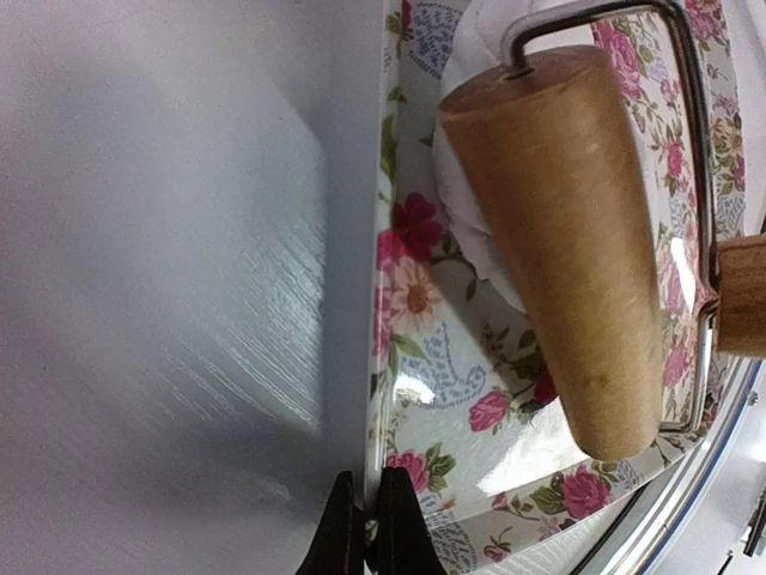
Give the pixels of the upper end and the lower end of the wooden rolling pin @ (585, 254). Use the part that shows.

(515, 59) and (621, 459)

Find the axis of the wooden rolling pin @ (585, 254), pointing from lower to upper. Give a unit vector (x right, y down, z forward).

(-0.49, -0.72, -0.50)

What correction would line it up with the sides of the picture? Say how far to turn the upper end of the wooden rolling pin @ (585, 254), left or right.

turn it 15° right

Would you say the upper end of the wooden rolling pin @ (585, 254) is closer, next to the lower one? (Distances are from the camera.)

yes

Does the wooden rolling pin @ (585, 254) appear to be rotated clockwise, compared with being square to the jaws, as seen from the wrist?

no

